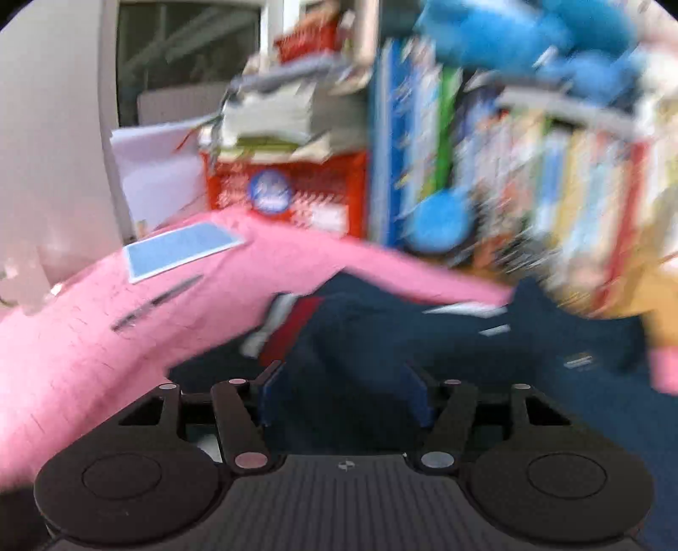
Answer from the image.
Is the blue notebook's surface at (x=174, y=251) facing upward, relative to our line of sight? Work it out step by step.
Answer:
Normal (right, down, forward): (0.00, -0.86, -0.50)
Result: yep
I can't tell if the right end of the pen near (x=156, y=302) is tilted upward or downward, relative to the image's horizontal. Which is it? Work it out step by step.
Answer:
Ends: right (x=202, y=275); left (x=111, y=330)
Result: up
